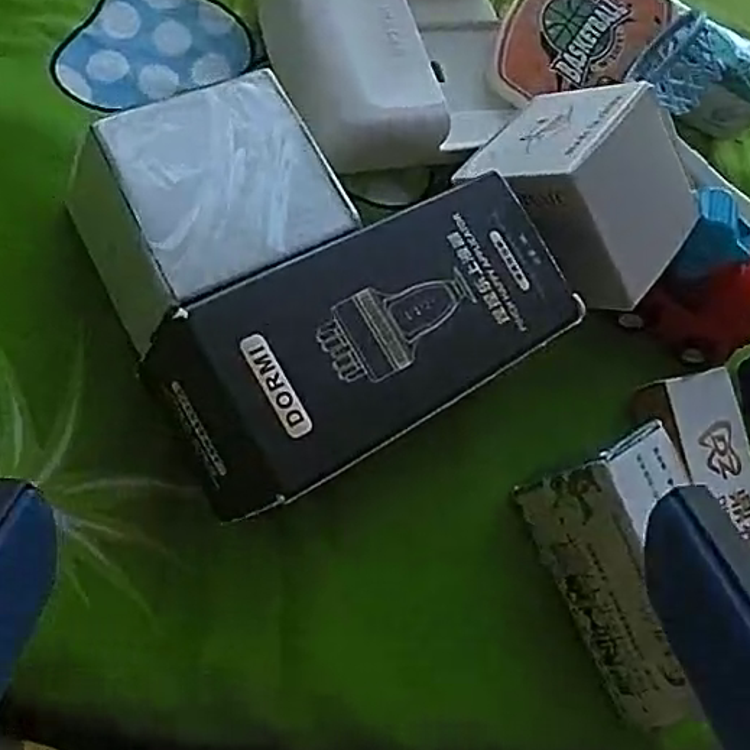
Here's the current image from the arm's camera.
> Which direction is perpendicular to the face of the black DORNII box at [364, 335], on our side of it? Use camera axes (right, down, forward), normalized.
(0.43, -0.25, -0.87)
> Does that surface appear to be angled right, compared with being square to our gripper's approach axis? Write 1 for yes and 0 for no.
1
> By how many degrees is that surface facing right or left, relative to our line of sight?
Right by 26°
